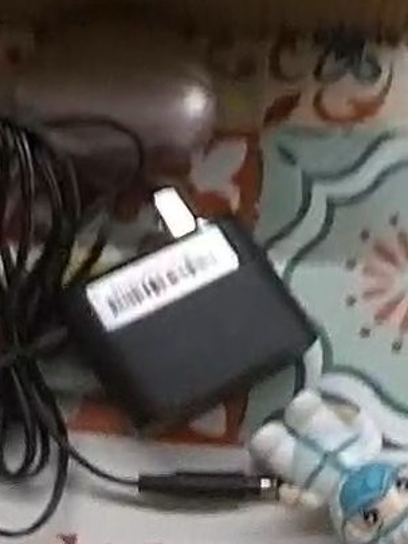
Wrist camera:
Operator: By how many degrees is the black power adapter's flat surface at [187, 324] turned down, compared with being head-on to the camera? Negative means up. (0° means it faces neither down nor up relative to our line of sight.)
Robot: -14
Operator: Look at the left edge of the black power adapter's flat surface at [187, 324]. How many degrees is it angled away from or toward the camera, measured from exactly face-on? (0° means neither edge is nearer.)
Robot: 4° toward
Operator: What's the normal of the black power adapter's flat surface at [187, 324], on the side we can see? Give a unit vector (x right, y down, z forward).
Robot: x=0.09, y=-0.30, z=-0.95
